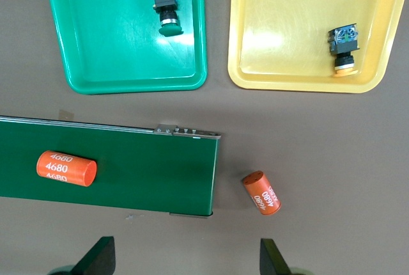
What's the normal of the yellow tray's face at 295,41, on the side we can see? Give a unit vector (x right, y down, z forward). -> x=-0.04, y=0.26, z=-0.96
